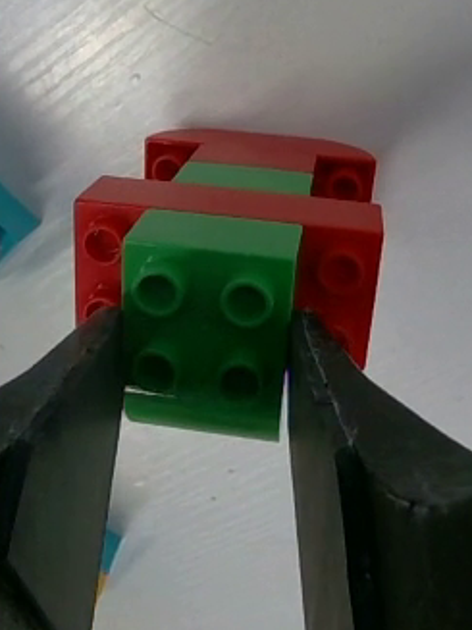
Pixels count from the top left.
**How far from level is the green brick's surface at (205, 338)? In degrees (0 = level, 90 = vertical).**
4°

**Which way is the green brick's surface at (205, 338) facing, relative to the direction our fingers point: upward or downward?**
up

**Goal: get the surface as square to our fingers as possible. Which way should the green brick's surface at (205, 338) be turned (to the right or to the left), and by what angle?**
turn it 8° right

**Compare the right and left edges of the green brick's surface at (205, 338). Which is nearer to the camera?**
right

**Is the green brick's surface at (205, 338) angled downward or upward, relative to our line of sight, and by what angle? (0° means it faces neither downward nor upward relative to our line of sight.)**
22° down

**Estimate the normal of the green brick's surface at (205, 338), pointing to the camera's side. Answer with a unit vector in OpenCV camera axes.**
x=-0.11, y=0.34, z=-0.93

